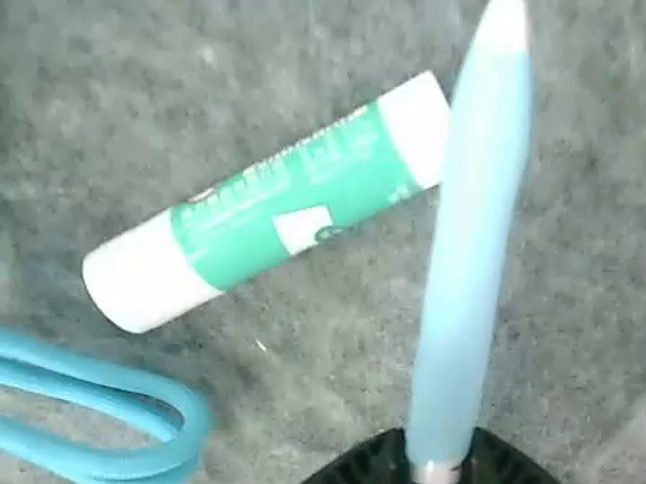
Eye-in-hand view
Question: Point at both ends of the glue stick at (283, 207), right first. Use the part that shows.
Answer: (455, 118) and (95, 304)

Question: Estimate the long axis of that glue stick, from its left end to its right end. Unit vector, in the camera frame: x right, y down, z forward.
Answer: (0.86, -0.45, -0.25)

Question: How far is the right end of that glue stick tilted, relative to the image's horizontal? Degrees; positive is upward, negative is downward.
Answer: 27

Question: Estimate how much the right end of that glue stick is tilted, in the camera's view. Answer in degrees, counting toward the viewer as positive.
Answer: 17

